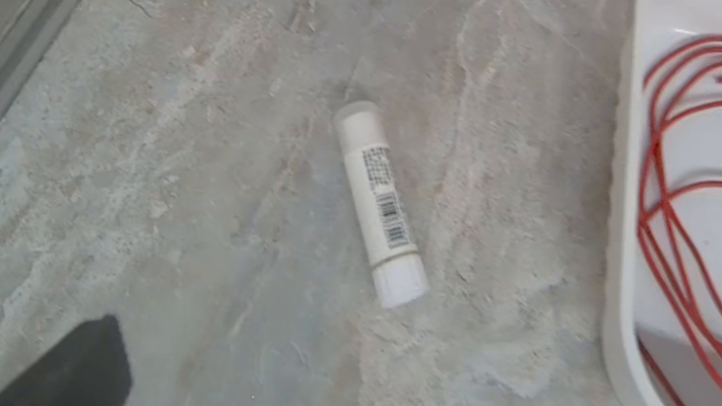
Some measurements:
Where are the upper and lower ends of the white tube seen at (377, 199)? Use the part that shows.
(350, 102) and (407, 304)
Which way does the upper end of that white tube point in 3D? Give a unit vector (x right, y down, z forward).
(-0.29, -0.91, 0.28)
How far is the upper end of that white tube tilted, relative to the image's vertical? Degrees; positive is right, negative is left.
-16
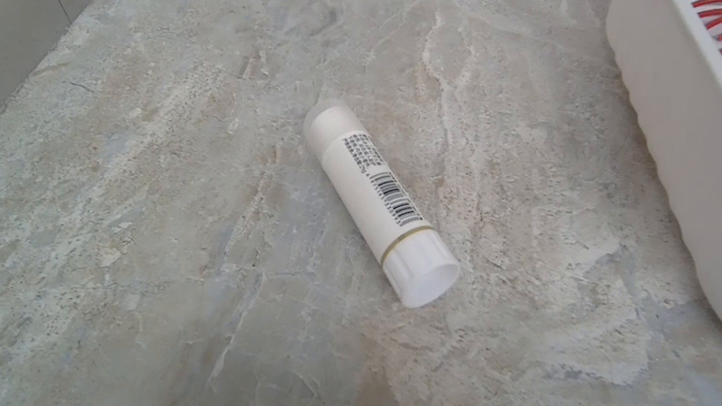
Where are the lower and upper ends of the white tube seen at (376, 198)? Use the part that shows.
(437, 298) and (317, 101)
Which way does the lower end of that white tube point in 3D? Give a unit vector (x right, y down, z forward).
(0.44, 0.71, -0.55)
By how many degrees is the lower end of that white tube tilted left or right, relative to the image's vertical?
Right by 31 degrees
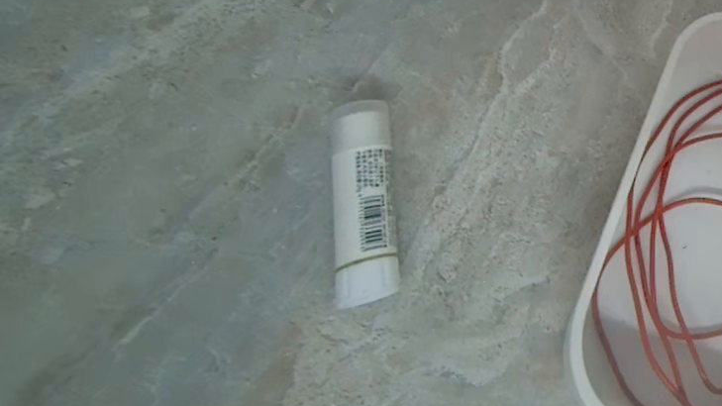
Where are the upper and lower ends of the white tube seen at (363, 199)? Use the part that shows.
(358, 100) and (367, 302)
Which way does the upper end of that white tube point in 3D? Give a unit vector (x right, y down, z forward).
(-0.13, -0.96, 0.24)
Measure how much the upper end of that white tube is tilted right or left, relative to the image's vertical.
Left by 3 degrees
